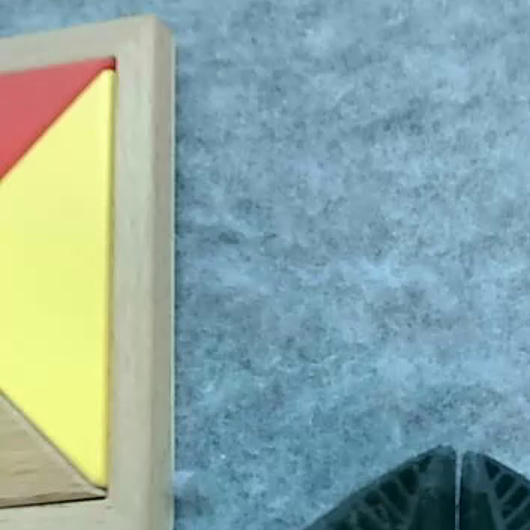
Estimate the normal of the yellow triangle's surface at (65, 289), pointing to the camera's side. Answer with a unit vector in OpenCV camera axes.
[-0.39, -0.28, -0.88]
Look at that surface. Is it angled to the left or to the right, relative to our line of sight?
To the left
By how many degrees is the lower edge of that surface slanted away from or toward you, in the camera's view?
17° toward me
